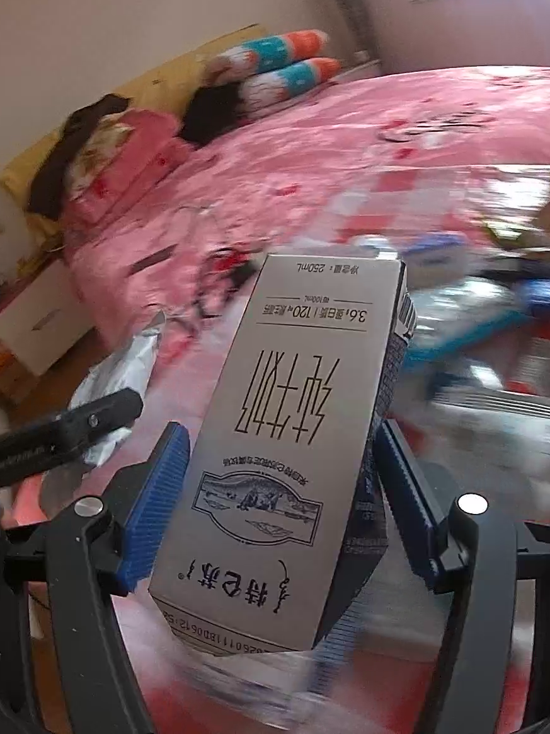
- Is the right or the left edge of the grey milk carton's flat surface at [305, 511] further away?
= Left
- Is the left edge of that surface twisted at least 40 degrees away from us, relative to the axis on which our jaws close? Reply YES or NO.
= NO
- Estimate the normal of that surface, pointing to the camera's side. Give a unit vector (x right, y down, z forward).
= (-0.31, -0.43, -0.85)
